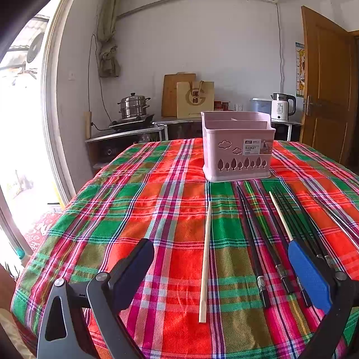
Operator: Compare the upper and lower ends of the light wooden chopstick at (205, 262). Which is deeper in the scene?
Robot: upper
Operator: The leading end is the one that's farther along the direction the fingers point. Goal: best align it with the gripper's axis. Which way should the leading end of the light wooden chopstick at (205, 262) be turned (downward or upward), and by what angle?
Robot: turn it 15° down
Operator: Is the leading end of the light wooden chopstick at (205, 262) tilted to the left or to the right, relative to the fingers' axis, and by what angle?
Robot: 0°
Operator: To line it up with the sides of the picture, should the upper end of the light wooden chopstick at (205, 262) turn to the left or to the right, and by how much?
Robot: turn it 4° left
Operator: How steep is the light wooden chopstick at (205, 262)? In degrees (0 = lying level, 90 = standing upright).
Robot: 1°
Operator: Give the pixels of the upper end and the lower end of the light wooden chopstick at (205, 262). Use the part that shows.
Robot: (210, 201) and (202, 322)
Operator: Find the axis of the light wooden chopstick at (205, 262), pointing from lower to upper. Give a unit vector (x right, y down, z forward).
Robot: [0.20, -0.44, 0.87]
